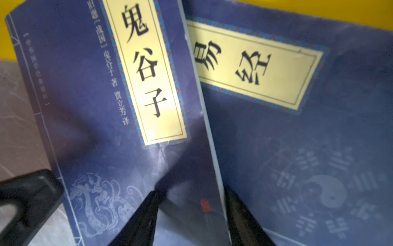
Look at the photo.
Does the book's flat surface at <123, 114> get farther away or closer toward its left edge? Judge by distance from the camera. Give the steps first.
Normal (right, down, forward): [-0.19, 0.21, -0.96]
Result: farther away
